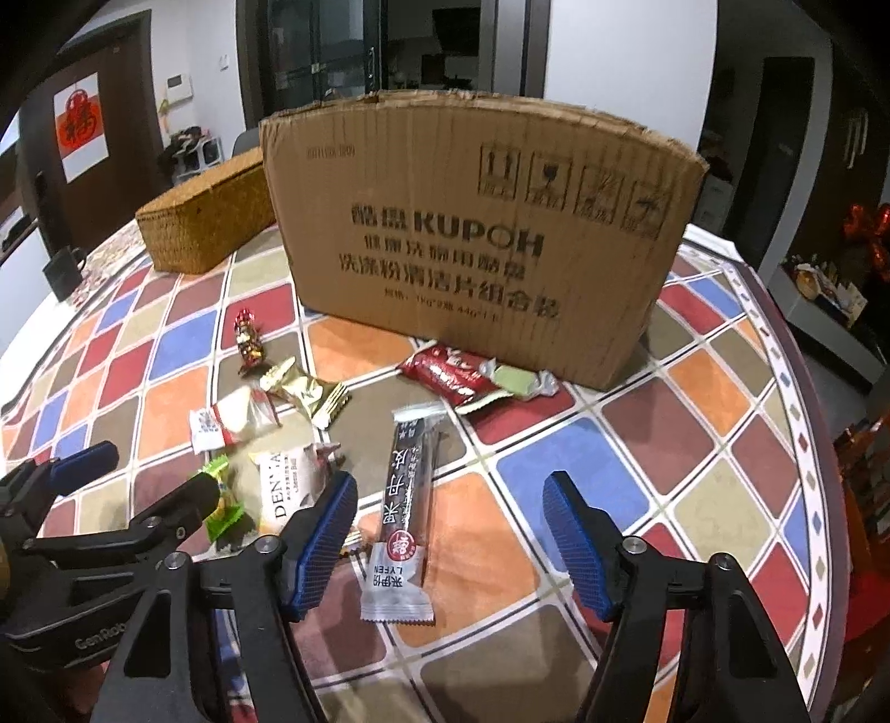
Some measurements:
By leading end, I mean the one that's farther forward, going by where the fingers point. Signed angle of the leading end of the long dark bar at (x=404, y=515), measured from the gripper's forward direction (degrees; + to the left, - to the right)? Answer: -5
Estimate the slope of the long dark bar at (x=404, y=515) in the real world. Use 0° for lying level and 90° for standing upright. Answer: 0 degrees
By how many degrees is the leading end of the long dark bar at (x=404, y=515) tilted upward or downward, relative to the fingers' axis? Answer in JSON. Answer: {"direction": "up", "degrees": 36}
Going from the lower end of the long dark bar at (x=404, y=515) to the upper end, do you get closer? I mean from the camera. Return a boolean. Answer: false
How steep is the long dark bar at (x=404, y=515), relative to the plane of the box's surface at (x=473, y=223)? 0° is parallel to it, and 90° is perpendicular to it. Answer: 74 degrees
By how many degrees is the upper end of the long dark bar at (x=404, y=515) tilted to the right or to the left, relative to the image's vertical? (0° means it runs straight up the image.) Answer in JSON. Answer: {"direction": "right", "degrees": 8}
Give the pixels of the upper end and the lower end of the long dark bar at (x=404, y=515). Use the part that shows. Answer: (x=420, y=405) and (x=390, y=624)
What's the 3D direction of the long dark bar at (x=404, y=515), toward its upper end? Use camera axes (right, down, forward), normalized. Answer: (0.09, -0.73, 0.68)
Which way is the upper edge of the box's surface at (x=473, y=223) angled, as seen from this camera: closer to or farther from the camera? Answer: closer
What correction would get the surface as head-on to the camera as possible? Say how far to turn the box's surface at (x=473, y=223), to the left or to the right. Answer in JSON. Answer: {"turn": "right", "degrees": 19}
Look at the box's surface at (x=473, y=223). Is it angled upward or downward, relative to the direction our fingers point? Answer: down
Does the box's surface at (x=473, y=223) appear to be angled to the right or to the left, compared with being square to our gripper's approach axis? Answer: left
